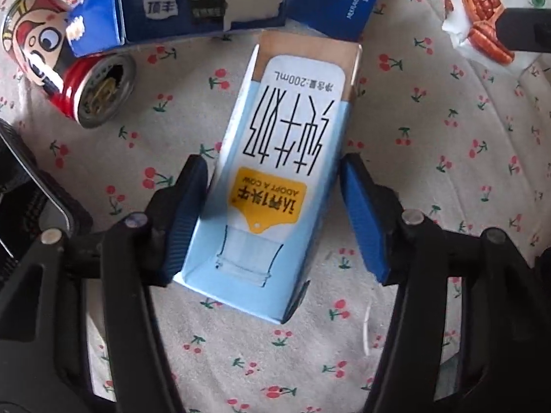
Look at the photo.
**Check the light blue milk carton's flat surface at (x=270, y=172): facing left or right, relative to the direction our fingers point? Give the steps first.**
Normal (right, down, forward): [-0.14, -0.05, -0.99]
Fingers: [-0.02, -0.62, 0.78]
Result: Left.

